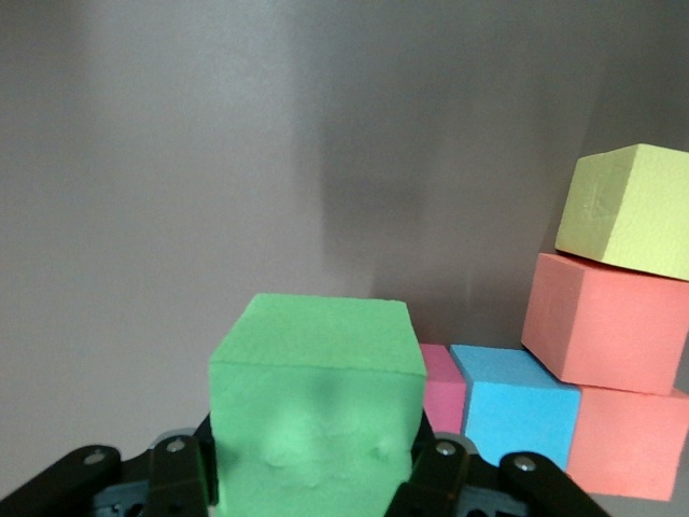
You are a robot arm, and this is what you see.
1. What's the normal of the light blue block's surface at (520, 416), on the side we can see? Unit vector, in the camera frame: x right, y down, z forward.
[-0.03, 0.11, -0.99]
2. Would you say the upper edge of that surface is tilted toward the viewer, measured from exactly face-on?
yes
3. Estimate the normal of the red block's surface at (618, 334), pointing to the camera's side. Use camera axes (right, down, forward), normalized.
[-0.06, 0.16, -0.99]
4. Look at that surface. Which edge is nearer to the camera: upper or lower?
upper
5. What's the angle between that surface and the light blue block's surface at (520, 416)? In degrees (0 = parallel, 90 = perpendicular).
3 degrees
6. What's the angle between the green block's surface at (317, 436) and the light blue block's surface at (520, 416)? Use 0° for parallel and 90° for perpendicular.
6 degrees
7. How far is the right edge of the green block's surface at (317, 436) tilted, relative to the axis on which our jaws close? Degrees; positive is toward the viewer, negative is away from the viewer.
0
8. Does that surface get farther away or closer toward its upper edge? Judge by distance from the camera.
closer
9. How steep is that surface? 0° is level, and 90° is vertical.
4 degrees
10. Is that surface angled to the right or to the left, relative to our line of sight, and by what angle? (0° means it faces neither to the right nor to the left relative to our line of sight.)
left by 4 degrees
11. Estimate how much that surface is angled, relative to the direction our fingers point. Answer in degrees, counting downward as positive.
8
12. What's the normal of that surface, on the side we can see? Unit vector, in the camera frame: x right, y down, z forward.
[0.00, 0.21, -0.98]
